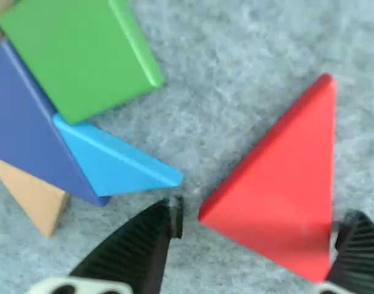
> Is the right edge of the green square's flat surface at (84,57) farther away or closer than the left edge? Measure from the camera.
Closer
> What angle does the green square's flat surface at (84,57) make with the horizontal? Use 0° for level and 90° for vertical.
0°
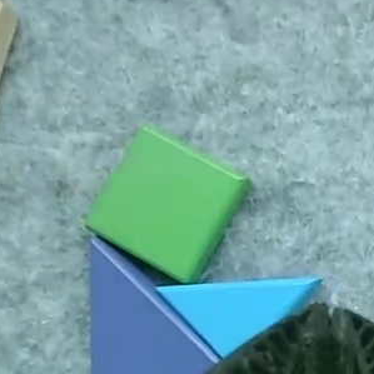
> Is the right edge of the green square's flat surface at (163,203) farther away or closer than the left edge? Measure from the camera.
Closer
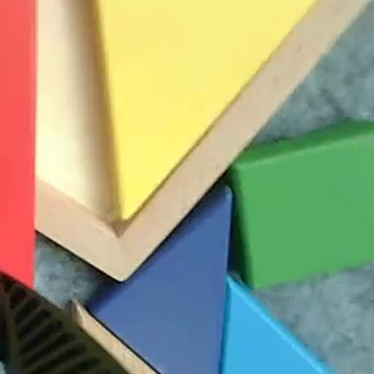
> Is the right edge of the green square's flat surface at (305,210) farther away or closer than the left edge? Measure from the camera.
Farther away
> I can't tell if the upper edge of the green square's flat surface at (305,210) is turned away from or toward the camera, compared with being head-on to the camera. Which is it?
Toward
